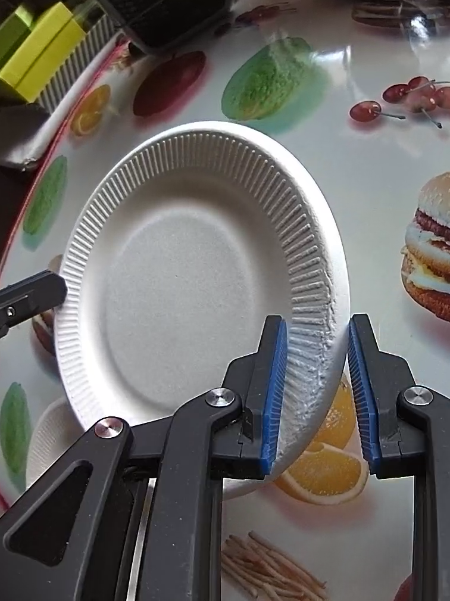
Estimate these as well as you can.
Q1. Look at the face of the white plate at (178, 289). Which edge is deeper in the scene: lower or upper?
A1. the upper edge

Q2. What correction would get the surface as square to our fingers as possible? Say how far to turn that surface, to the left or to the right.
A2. turn it 25° to the right

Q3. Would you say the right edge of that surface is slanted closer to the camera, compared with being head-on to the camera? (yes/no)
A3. yes

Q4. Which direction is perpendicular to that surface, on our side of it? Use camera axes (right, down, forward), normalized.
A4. x=-0.57, y=-0.10, z=-0.82

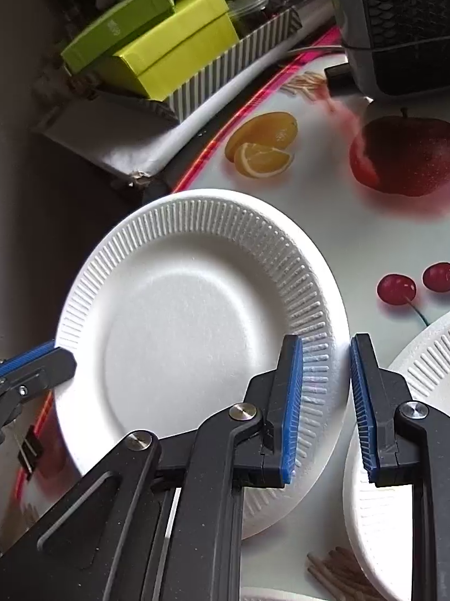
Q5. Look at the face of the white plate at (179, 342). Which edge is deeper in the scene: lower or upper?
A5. the upper edge

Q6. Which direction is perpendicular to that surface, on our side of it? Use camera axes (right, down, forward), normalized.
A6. x=-0.47, y=-0.26, z=-0.84

